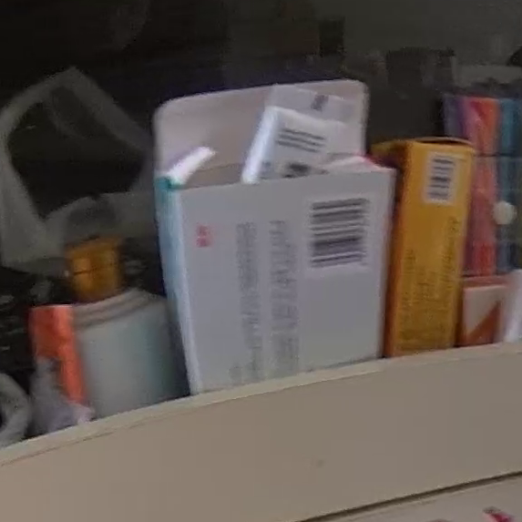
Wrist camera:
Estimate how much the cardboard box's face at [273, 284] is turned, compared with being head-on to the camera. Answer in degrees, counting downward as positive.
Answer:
22
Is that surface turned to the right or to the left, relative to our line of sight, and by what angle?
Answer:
Right by 10°
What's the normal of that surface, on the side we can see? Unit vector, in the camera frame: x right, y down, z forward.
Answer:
x=0.14, y=0.34, z=-0.93
